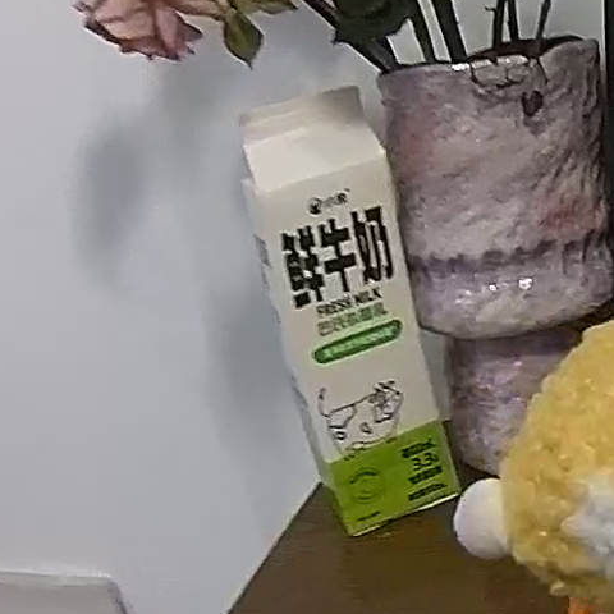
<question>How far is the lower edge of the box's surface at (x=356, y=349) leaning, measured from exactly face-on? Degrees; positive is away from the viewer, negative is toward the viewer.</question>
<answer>14</answer>
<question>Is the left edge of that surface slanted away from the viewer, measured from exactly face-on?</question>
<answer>no</answer>
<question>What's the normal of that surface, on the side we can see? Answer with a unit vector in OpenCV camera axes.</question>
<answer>(0.17, 0.20, -0.96)</answer>
